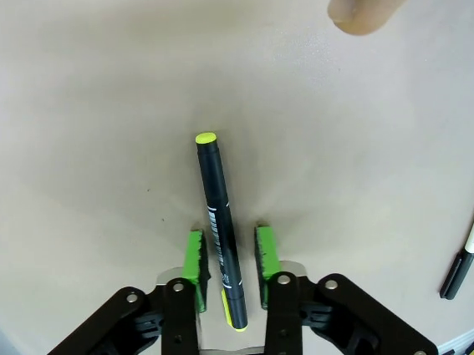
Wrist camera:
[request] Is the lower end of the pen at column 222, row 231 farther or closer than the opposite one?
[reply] farther
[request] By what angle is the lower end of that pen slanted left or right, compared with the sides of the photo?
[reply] right by 9 degrees
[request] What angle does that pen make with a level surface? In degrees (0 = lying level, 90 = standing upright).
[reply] 0 degrees
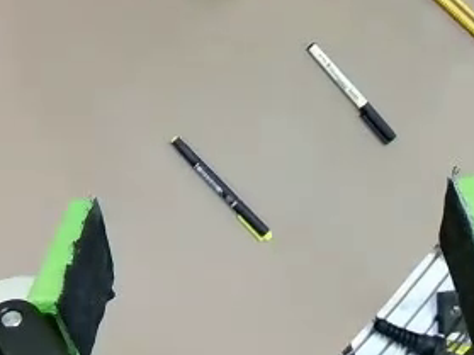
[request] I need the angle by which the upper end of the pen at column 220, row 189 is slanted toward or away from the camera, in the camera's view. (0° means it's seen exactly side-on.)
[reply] toward the camera by 3 degrees
